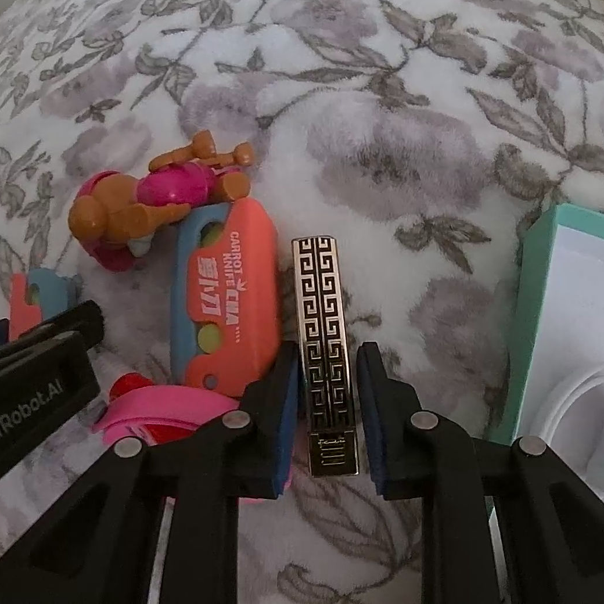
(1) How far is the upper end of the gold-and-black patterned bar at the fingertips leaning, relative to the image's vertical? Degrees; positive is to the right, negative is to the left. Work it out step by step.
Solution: Ends: upper (312, 237); lower (336, 476)
Result: -6
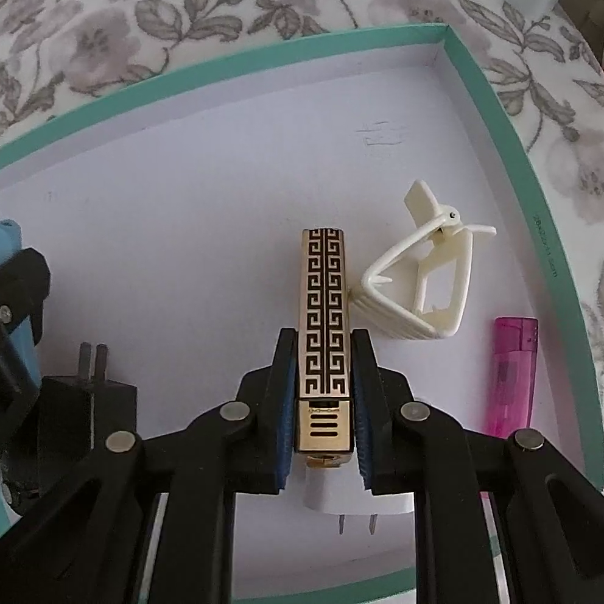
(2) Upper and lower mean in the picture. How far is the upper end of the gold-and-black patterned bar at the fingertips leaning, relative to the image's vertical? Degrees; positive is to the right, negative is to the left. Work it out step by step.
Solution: Ends: upper (323, 227); lower (325, 467)
Result: 0
